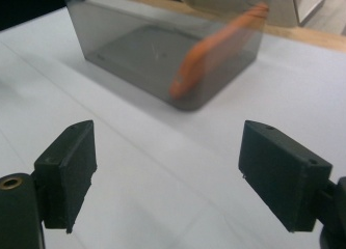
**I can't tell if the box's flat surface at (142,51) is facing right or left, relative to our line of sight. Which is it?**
left

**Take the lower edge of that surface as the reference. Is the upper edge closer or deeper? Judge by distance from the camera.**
closer

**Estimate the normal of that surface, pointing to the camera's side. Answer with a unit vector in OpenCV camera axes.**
(-0.64, 0.60, -0.47)

